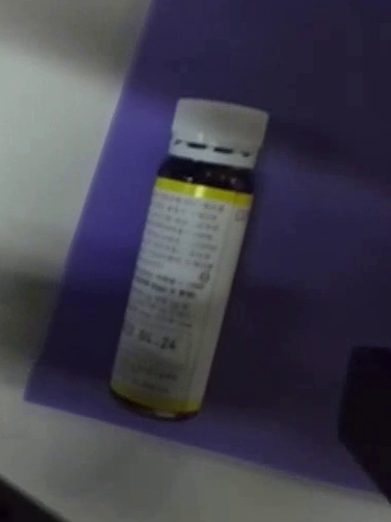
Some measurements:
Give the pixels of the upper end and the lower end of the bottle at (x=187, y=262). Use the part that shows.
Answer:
(x=222, y=102) and (x=152, y=416)
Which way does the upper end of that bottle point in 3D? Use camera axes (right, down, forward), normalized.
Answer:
x=0.21, y=-0.97, z=-0.12
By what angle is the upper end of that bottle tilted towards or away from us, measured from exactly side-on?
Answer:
Towards us by 7 deg.
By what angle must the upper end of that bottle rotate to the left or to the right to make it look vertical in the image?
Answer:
Turn it to the left by 13 deg.
